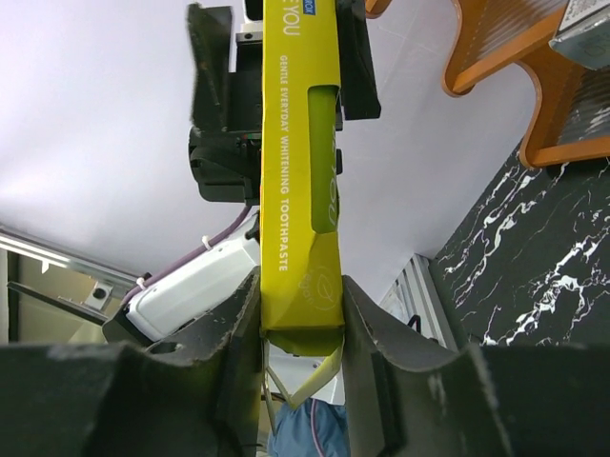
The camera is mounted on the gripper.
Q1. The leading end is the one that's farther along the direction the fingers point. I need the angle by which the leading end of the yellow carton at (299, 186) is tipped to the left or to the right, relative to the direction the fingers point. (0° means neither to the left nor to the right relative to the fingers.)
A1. left by 1°

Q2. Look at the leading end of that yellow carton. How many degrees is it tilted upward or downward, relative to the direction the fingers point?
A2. up by 24°

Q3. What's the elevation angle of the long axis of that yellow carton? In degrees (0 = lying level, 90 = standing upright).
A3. 18°

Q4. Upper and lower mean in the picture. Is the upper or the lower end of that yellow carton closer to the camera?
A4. lower

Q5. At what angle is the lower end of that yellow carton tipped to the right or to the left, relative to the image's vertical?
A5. right by 1°

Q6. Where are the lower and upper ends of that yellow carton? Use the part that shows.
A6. (301, 355) and (298, 0)

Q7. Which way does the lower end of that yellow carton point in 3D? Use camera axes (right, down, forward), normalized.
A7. x=0.01, y=0.96, z=-0.29

